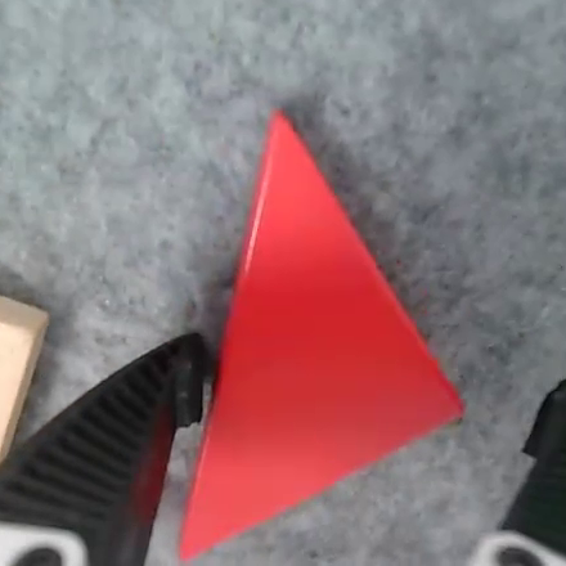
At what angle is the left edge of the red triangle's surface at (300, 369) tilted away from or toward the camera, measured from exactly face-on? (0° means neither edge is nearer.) toward by 6°
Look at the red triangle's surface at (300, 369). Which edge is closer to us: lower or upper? upper
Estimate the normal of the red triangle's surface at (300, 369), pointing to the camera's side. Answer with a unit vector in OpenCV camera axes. x=0.06, y=0.44, z=-0.90
